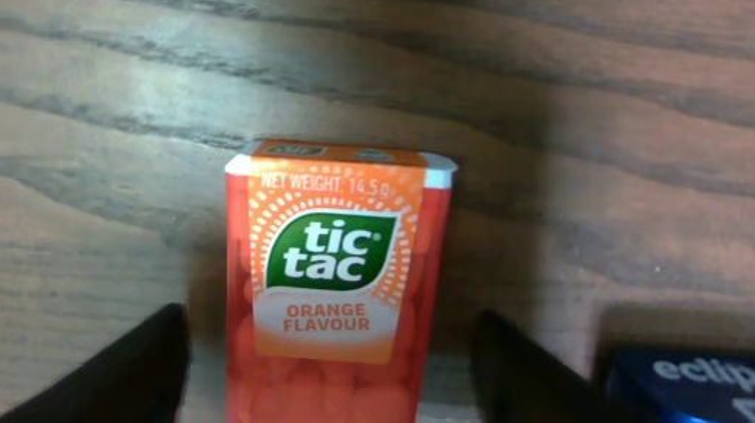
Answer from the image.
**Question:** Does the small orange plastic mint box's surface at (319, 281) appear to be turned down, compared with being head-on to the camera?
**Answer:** yes

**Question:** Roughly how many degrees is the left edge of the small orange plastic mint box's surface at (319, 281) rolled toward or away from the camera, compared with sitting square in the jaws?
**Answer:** toward by 3 deg

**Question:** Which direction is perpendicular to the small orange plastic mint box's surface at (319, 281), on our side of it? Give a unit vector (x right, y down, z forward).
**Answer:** [0.10, 0.33, -0.94]

